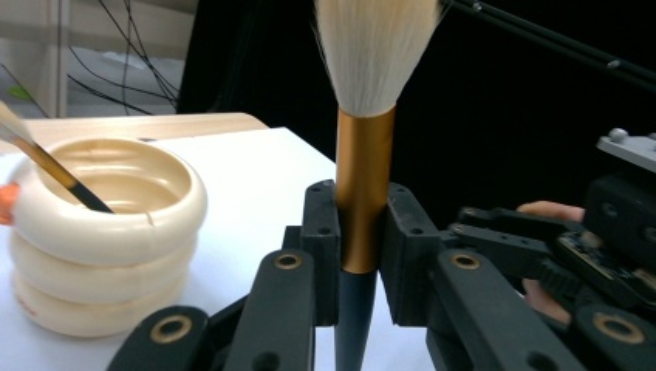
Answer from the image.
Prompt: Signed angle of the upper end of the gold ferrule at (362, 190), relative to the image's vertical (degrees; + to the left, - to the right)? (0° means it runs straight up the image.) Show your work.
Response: Ends: upper (365, 108); lower (359, 273)
Result: -2

